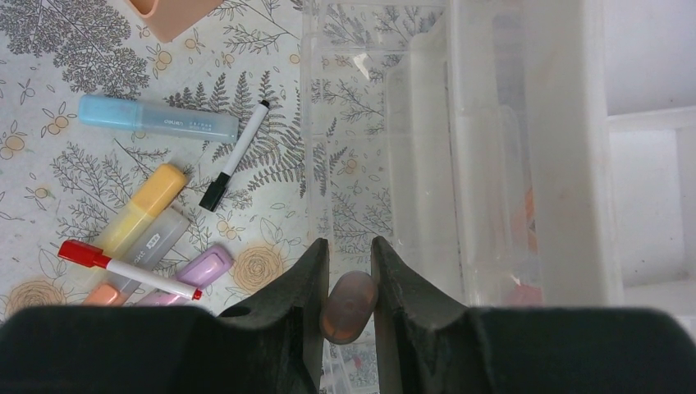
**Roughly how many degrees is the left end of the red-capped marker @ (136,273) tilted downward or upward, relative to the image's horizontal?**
Up by 20 deg

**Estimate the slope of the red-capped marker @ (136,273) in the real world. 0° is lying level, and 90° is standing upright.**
0 deg

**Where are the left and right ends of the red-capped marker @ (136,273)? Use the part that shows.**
(61,246) and (200,297)

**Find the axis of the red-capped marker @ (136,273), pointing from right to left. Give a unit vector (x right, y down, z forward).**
(-0.91, -0.39, -0.15)

